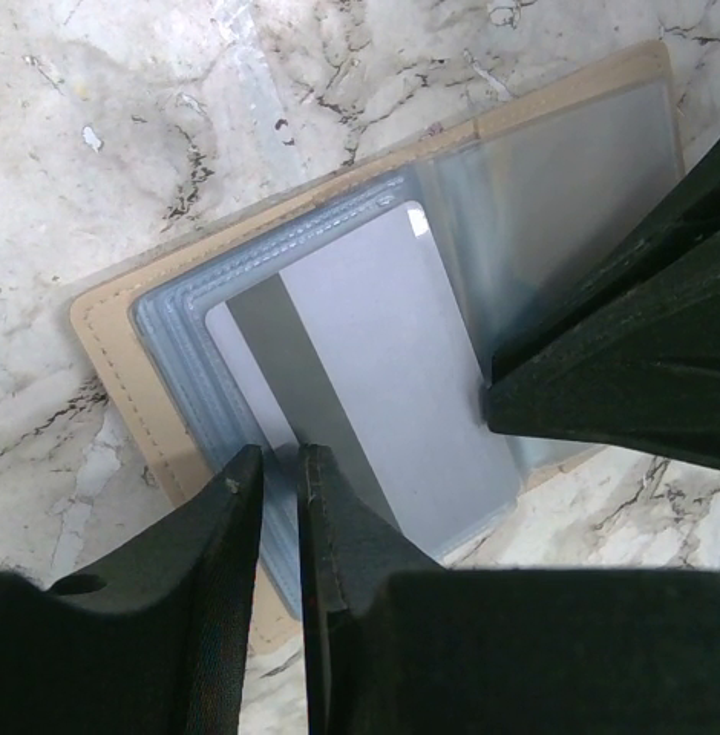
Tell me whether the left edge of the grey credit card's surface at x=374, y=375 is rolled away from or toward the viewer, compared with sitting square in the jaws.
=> toward the viewer
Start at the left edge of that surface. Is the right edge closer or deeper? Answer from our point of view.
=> deeper
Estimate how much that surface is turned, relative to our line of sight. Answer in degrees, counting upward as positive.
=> -15
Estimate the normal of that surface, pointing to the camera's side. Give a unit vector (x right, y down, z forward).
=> x=0.39, y=0.22, z=-0.89
